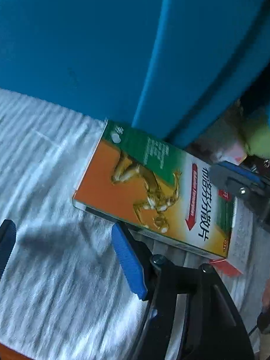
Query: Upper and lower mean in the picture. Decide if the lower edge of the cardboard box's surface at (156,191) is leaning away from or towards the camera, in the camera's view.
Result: towards the camera
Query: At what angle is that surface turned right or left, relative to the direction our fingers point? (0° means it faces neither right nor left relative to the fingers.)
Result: 1 degree left
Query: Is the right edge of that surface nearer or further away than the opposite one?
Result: further away
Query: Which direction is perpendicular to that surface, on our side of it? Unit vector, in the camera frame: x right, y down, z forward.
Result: x=0.35, y=-0.43, z=-0.83
